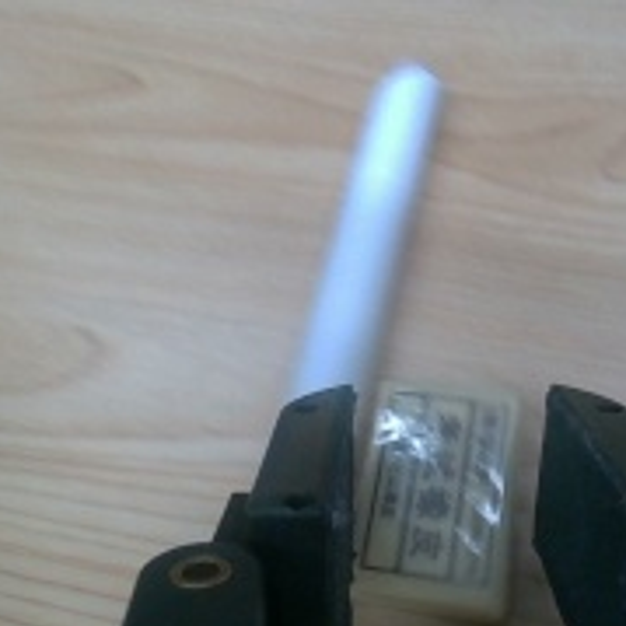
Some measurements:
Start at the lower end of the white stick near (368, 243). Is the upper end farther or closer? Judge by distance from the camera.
farther

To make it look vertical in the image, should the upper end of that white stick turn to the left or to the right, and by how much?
turn it 15 degrees to the left

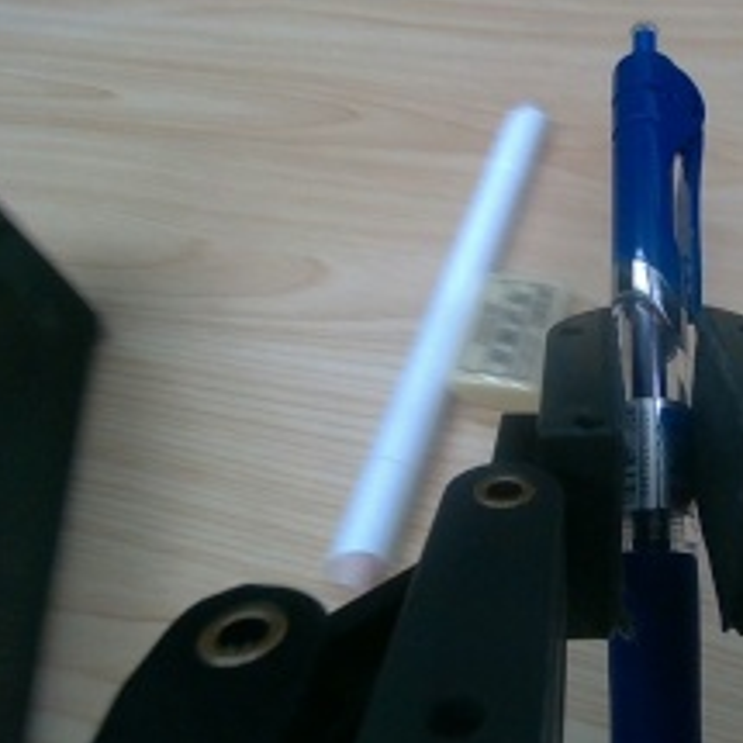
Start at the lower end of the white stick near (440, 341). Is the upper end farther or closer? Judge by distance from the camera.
farther

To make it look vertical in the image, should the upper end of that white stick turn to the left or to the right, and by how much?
turn it 21 degrees to the left

